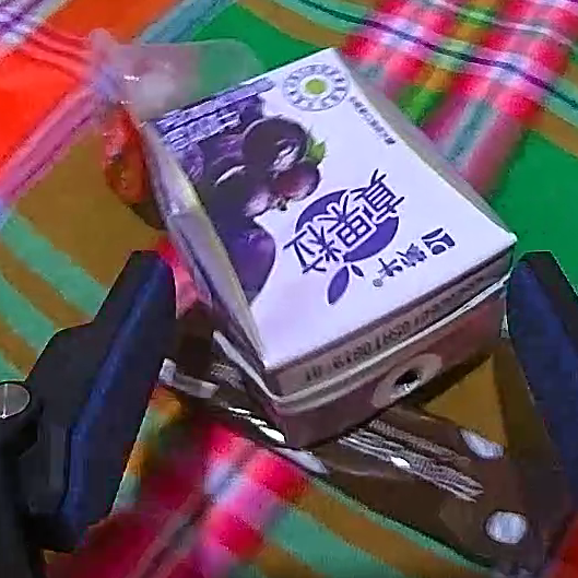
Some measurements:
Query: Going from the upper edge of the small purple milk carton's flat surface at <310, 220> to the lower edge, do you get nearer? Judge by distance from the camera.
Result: Yes
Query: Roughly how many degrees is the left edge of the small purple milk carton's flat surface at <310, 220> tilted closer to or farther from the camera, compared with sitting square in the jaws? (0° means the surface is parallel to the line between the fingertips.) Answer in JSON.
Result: {"direction": "farther", "degrees": 4}
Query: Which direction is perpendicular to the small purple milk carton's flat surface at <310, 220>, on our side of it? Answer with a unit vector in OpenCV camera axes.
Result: x=-0.12, y=-0.49, z=-0.86
